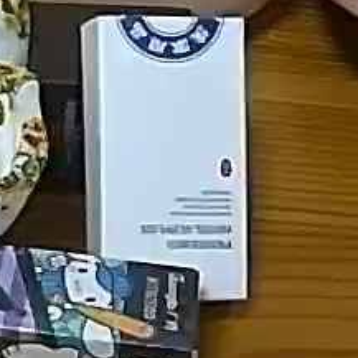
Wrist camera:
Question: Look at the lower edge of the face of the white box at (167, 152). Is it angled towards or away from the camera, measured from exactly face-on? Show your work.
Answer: Normal (right, down, forward): [0.17, -0.12, -0.98]
Result: Towards.

